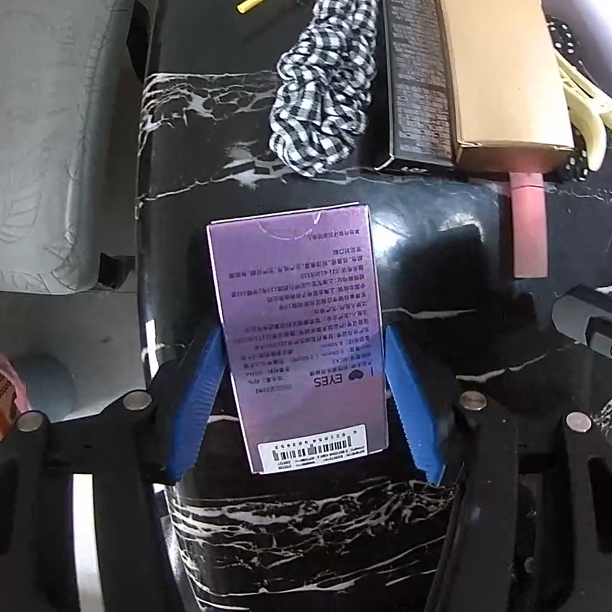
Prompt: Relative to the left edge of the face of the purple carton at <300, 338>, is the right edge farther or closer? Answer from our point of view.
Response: Farther.

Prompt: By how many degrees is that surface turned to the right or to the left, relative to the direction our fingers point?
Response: 8° to the right.

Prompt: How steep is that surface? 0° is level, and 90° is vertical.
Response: 3°.

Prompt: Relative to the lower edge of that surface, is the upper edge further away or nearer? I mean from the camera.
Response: Nearer.

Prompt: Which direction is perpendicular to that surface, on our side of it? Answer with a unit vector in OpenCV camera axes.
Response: (0.16, 0.15, -0.98)

